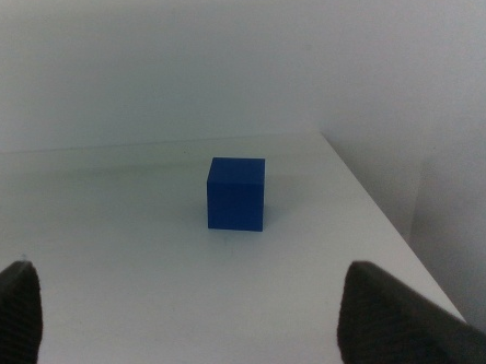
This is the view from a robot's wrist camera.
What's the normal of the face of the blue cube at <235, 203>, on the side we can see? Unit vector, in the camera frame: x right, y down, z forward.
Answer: [-0.05, 0.54, -0.84]
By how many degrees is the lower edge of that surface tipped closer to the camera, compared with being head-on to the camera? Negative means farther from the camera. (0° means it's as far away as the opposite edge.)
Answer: -35
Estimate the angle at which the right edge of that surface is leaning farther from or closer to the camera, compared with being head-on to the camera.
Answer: 4 deg closer
